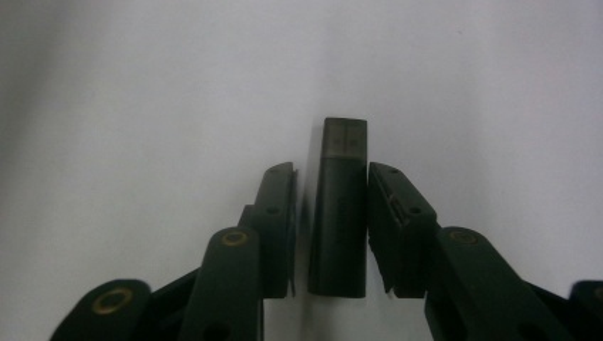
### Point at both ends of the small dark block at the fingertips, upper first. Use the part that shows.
<345, 118> and <336, 296>

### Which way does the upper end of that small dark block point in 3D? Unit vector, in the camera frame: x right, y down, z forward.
x=0.08, y=-0.95, z=0.31

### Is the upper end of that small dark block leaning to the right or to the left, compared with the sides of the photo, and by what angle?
3° to the right.

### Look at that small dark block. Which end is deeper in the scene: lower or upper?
The upper end.

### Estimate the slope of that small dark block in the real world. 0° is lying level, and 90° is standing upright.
3°.

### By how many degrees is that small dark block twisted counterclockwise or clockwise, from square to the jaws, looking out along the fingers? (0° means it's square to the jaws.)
6° clockwise.

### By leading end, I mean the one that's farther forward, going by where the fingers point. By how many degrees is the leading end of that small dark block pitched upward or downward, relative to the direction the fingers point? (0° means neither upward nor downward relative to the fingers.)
54° upward.

